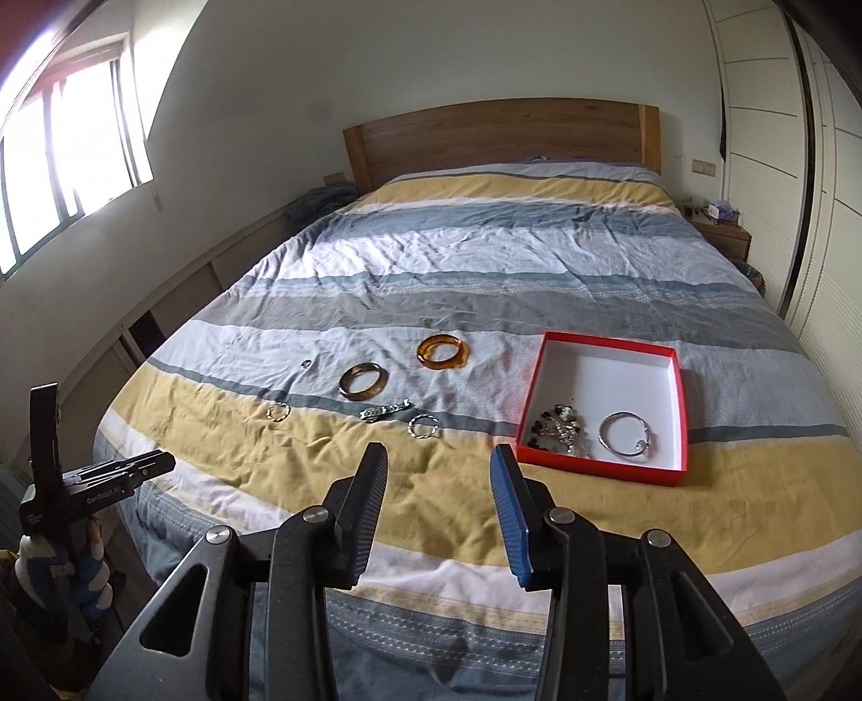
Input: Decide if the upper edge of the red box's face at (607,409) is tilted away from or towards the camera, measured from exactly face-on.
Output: Away
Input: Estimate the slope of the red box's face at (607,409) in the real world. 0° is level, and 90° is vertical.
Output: 3 deg
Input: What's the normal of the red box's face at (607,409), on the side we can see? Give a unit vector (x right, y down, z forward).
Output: [-0.19, -0.75, -0.63]
